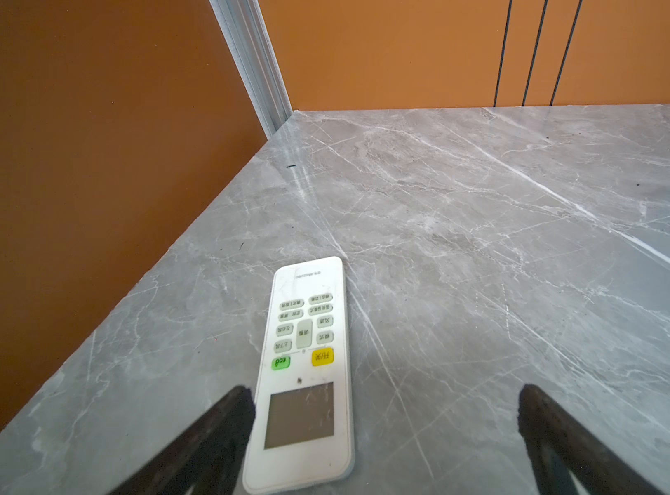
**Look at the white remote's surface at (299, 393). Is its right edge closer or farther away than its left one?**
closer

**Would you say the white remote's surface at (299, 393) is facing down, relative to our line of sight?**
nope

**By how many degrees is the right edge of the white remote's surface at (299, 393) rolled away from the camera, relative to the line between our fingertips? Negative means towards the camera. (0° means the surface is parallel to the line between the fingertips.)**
-5

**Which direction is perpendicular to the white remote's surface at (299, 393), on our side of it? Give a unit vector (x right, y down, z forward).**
[-0.21, -0.66, -0.72]

